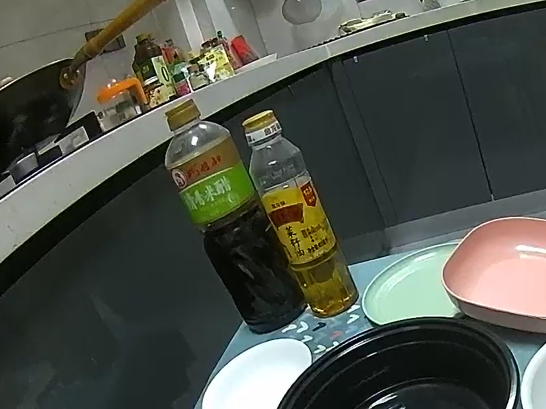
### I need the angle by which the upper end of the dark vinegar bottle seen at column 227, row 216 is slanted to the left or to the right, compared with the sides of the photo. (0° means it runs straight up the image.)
25° to the left

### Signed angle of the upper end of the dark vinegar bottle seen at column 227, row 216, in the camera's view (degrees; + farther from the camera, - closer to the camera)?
-14

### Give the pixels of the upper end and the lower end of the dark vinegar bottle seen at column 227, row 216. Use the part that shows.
column 179, row 104 and column 282, row 326

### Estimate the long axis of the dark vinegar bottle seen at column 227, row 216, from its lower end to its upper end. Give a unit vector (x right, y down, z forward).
(-0.40, -0.88, -0.24)

